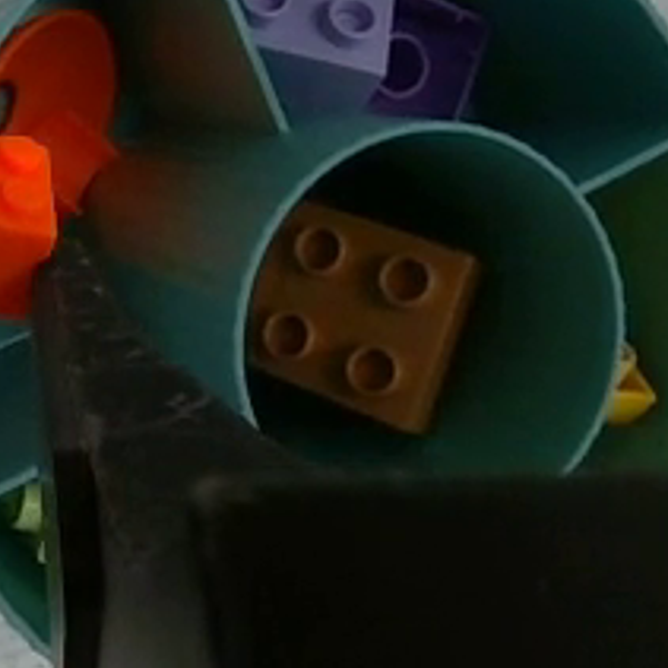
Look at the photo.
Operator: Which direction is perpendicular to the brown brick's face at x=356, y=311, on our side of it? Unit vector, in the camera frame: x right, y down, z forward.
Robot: [-0.23, -0.08, -0.97]
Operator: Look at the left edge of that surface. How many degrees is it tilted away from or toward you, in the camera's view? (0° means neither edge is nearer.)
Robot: away by 12 degrees
